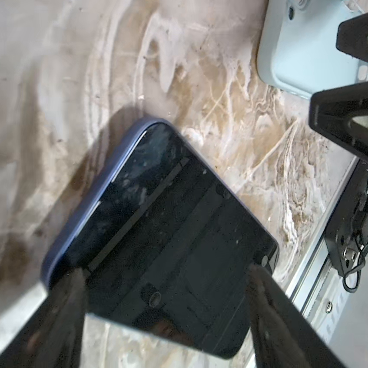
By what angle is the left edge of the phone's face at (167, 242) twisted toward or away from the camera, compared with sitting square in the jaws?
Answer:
38° toward the camera
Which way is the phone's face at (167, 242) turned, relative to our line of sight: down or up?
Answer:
down
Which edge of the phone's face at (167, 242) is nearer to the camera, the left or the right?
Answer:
the left edge
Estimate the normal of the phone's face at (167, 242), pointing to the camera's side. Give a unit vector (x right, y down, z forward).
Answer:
[0.66, 0.30, -0.69]
